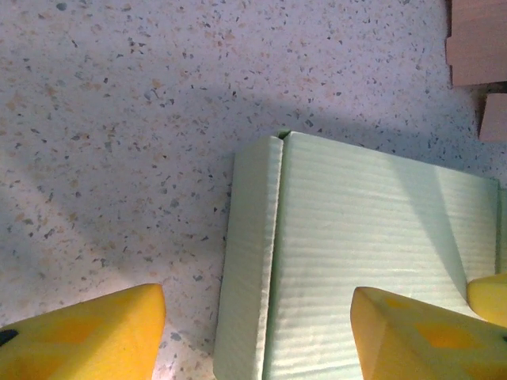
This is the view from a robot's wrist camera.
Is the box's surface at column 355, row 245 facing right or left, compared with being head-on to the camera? Right.
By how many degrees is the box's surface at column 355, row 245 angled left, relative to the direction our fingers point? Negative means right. -30
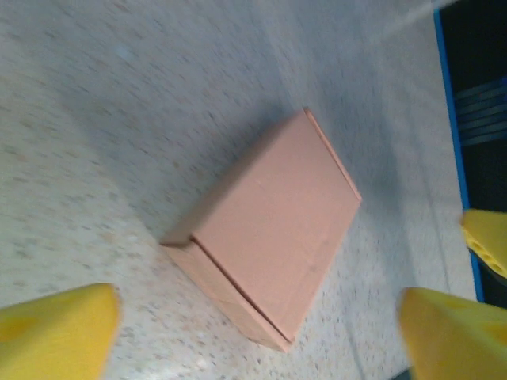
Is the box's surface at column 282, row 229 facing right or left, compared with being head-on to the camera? Right.
